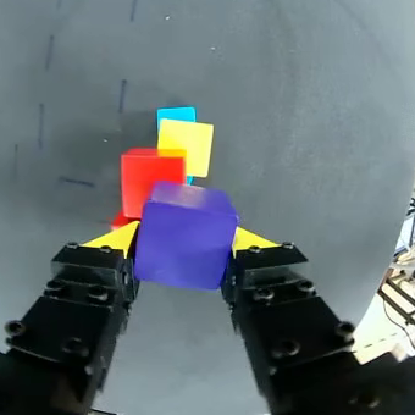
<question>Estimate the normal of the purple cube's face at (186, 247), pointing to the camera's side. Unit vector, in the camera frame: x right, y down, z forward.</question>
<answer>x=0.02, y=0.34, z=-0.94</answer>
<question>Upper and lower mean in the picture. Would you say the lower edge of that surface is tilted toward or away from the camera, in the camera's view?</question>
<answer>Away from the camera.</answer>
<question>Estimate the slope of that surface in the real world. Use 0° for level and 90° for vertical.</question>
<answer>5 degrees.</answer>
